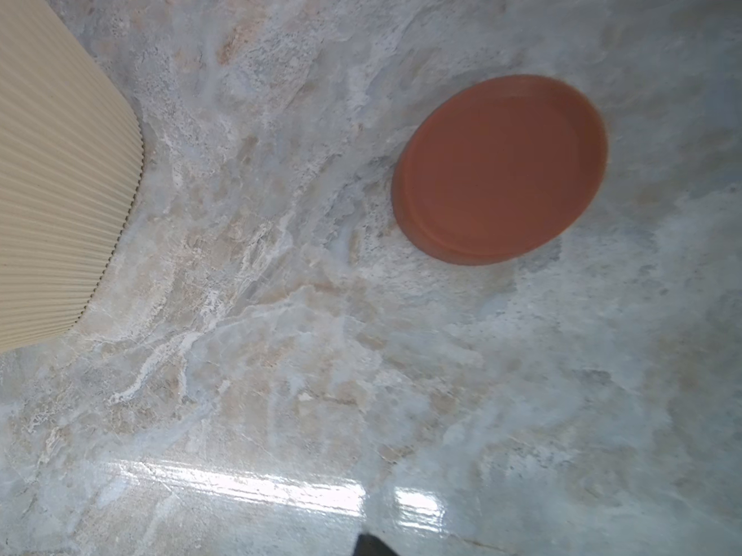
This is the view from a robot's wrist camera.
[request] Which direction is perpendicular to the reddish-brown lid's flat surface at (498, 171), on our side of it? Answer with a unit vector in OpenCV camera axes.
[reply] [0.19, -0.04, -0.98]
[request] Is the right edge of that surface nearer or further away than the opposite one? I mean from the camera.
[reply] Further away.
